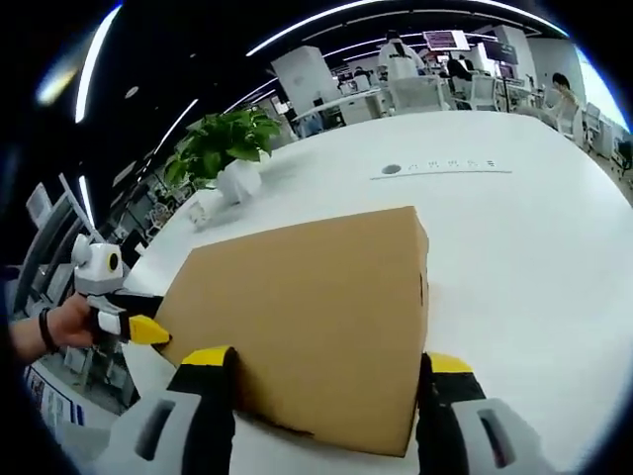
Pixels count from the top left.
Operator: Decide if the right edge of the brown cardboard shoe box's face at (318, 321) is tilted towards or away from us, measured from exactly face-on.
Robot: Towards
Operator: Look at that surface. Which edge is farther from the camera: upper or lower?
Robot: Upper
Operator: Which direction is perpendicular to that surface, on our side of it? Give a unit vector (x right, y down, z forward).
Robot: x=-0.40, y=-0.70, z=-0.59
